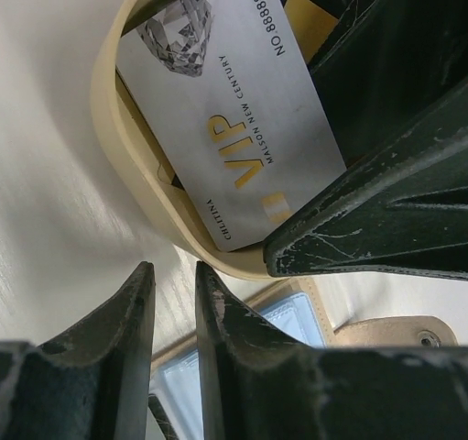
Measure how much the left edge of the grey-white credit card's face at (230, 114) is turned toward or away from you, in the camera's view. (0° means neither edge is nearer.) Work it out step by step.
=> Normal (right, down, forward): x=-0.05, y=0.41, z=-0.91
Result: away from me by 3 degrees
